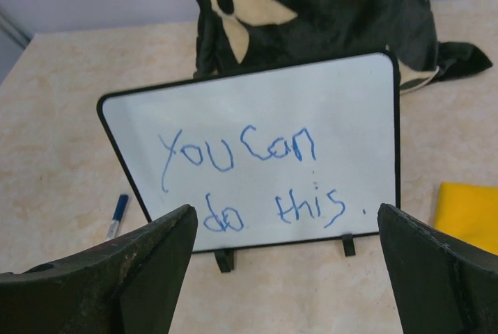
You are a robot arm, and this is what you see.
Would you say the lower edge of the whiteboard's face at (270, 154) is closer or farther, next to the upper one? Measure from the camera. farther
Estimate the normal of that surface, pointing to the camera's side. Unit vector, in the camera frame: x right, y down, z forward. x=-0.17, y=0.45, z=-0.88
